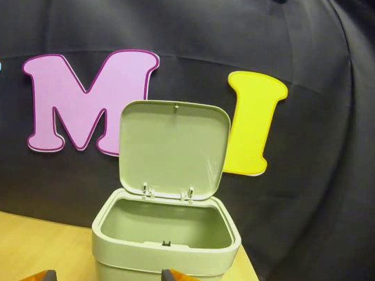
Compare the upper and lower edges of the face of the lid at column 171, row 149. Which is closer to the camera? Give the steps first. Normal (right, down, forward): (0.06, 0.24, -0.97)
Result: upper
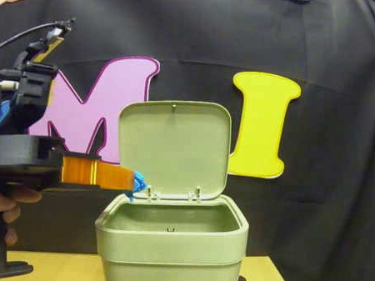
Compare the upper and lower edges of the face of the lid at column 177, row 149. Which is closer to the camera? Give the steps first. Normal (right, down, forward): (0.01, 0.14, -0.99)
Result: upper
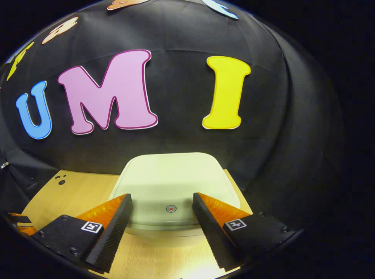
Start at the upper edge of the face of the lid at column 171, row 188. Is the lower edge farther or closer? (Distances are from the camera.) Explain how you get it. Normal (right, down, forward): (0.02, -0.90, -0.43)
Result: closer
